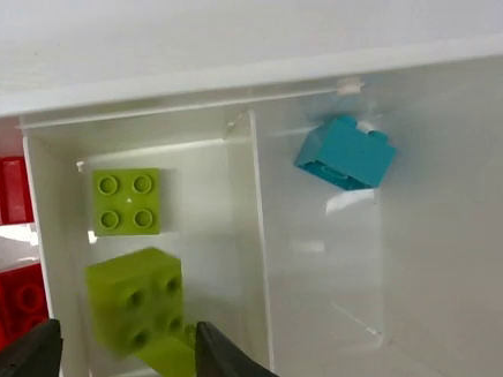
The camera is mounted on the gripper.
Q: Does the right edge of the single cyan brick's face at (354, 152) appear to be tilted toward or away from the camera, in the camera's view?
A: Away.
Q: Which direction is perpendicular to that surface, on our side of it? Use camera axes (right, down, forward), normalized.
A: x=0.24, y=-0.04, z=-0.97
